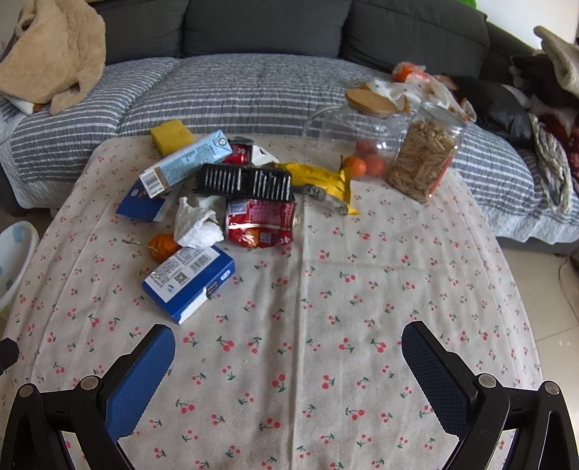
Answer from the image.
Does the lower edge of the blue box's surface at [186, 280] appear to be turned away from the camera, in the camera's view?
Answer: No.
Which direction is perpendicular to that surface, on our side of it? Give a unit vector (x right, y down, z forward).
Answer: (0.10, -0.64, -0.76)
